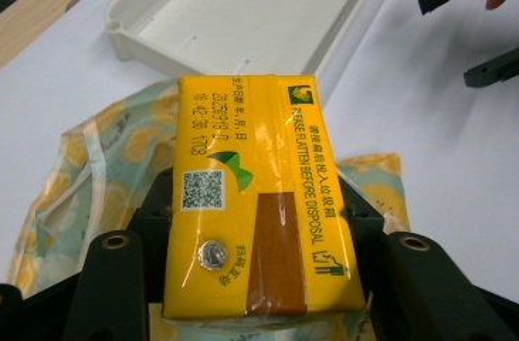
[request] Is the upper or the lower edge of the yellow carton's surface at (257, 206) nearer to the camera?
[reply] the lower edge
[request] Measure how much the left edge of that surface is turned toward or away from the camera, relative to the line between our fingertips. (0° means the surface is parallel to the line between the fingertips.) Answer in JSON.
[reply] {"direction": "toward", "degrees": 2}
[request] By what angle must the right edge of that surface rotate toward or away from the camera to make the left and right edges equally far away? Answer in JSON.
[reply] {"turn": "toward", "degrees": 9}
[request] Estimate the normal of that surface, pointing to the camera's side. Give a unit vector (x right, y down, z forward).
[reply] (0.16, -0.43, -0.89)
